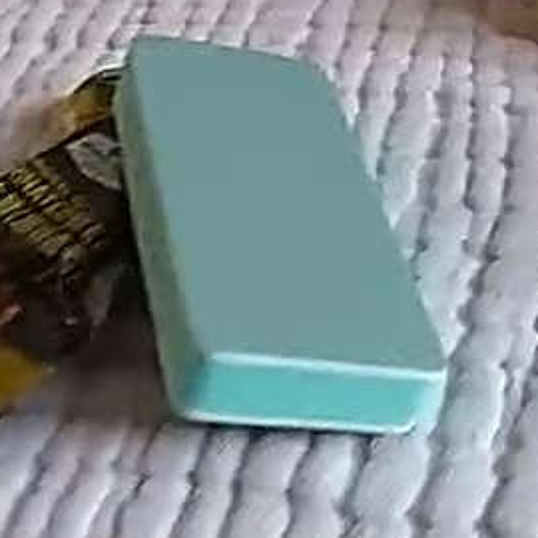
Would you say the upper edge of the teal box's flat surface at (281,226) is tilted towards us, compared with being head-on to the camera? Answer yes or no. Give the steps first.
Normal (right, down, forward): [0.28, -0.74, -0.61]
Result: No.
